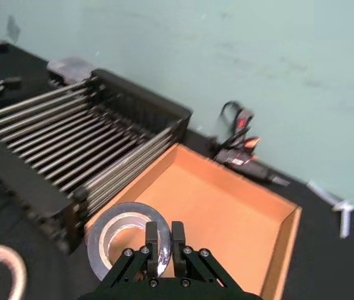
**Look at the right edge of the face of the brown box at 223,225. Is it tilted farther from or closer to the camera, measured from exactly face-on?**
farther from the camera

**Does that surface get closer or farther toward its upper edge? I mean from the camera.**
farther

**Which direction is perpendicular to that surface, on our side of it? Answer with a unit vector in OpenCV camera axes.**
[0.19, -0.77, -0.61]

